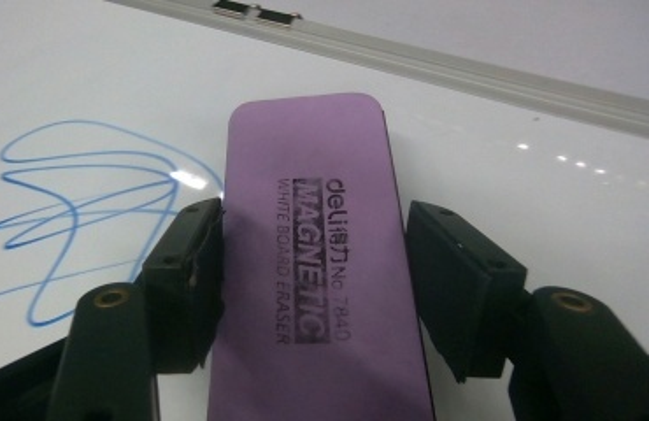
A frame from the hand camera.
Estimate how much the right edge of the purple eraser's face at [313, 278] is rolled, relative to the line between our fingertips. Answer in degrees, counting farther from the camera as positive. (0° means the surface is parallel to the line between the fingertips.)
-5

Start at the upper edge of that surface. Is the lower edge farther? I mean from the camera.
no

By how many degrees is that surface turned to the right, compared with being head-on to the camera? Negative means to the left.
1

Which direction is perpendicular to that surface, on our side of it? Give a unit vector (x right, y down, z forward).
[0.04, -0.42, -0.91]

